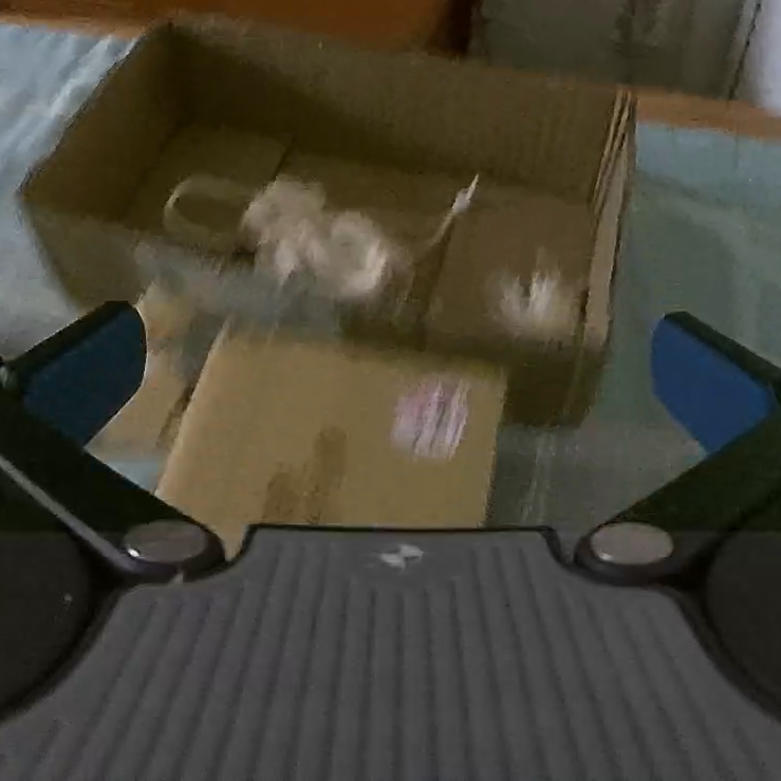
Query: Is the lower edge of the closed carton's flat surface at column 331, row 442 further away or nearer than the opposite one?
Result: nearer
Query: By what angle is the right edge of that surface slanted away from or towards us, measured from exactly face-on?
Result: towards by 4 degrees
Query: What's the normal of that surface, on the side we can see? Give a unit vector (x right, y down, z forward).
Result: (0.00, -0.54, -0.84)
